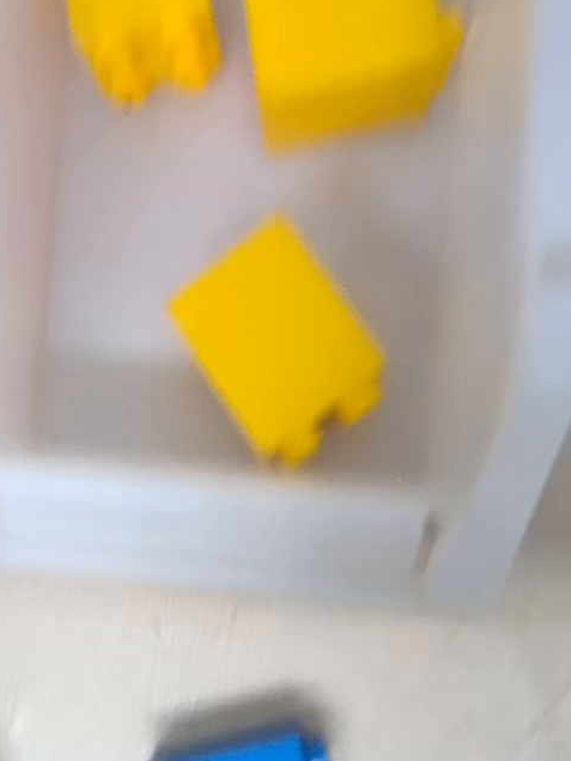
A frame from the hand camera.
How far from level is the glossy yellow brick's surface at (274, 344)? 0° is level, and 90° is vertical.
2°
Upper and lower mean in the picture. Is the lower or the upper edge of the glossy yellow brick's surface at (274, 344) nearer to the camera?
lower
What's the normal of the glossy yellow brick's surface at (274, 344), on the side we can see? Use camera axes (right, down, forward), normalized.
x=0.00, y=-0.11, z=-0.99
